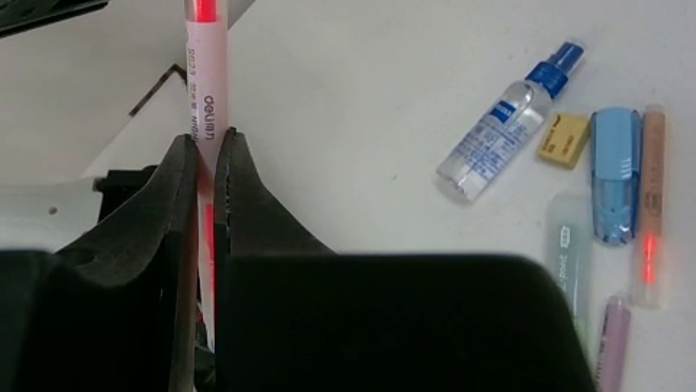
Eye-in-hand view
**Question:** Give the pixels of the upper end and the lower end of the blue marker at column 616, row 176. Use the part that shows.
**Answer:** column 616, row 107 and column 615, row 246

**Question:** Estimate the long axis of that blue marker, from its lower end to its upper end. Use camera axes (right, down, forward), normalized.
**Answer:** x=0.18, y=-0.96, z=0.20

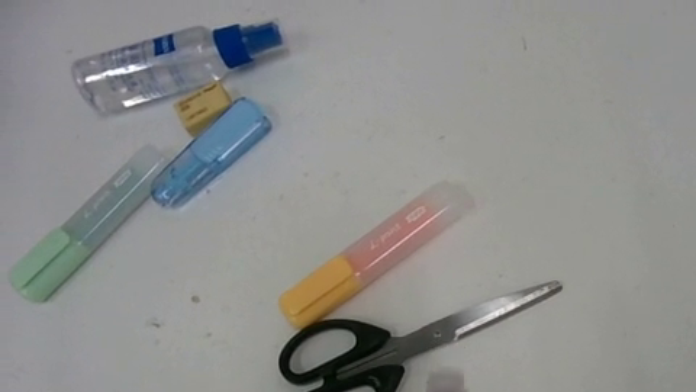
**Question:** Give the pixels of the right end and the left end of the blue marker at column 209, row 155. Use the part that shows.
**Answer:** column 261, row 108 and column 157, row 202

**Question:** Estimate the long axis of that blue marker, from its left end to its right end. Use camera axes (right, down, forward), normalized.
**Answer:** x=0.74, y=-0.67, z=0.08

